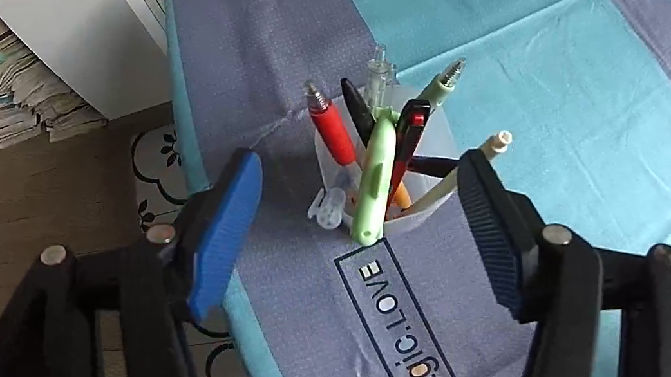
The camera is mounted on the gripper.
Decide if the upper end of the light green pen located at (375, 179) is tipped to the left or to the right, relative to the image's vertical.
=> Right.
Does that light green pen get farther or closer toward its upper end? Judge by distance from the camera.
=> Farther.
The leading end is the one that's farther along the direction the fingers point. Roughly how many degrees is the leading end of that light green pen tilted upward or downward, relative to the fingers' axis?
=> 43 deg up.
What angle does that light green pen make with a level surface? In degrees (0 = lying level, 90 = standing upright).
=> 0 deg.
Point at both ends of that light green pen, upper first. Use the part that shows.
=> (386, 112) and (365, 246)
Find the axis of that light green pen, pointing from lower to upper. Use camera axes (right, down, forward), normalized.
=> x=0.18, y=-0.96, z=0.21
